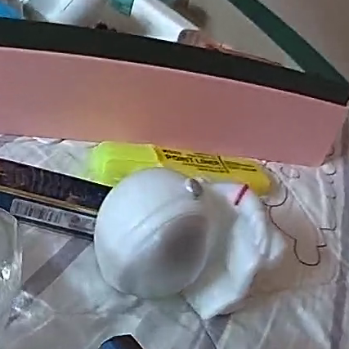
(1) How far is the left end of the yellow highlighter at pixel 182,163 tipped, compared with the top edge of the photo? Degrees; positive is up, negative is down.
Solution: 7
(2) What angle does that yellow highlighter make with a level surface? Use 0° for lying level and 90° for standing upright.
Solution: 0 degrees.
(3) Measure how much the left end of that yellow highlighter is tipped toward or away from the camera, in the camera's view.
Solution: 33 degrees toward.
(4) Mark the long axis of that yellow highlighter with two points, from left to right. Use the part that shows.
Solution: 88,153 and 273,174
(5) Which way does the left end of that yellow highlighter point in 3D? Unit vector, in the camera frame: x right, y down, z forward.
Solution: [-0.85, -0.08, -0.52]
